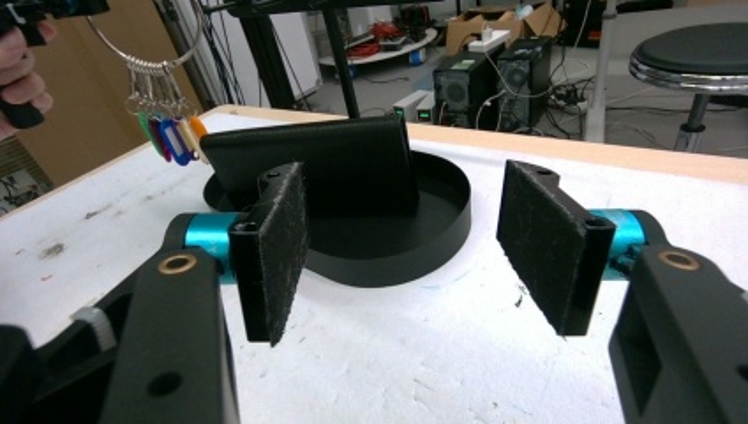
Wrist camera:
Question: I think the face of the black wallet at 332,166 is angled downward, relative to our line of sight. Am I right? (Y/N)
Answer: Y

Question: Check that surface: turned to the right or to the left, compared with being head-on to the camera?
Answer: left

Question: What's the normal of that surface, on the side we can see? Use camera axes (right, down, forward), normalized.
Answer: [-0.20, 0.63, -0.75]

